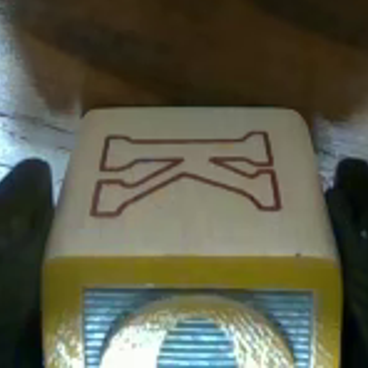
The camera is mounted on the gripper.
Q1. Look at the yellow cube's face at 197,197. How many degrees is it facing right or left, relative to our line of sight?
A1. left by 1°

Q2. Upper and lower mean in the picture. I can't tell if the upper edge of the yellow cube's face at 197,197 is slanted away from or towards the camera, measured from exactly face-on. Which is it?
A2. away

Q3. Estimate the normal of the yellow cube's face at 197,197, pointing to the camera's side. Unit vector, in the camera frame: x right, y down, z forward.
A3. x=-0.02, y=-0.85, z=-0.53

